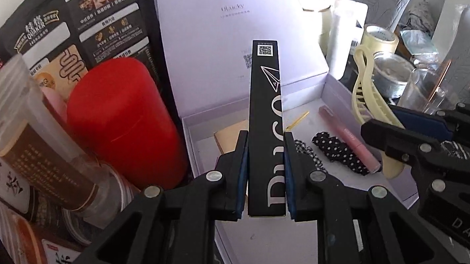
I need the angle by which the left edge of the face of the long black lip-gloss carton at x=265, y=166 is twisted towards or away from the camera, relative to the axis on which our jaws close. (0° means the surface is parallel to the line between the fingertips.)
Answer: Towards by 1 degree
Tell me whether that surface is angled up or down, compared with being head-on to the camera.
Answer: Up
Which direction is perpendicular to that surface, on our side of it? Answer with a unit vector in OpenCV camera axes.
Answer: x=-0.09, y=-0.34, z=-0.93
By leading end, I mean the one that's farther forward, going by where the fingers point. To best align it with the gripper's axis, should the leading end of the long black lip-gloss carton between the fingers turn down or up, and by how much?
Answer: Turn it down by 40 degrees
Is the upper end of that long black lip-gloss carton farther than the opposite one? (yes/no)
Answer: Yes
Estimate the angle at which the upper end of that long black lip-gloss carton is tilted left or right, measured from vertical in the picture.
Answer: 0 degrees
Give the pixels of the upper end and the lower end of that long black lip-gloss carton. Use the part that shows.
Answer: x=266, y=40 and x=265, y=216
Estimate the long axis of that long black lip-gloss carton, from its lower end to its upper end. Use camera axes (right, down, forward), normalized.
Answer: x=0.07, y=-0.93, z=0.36
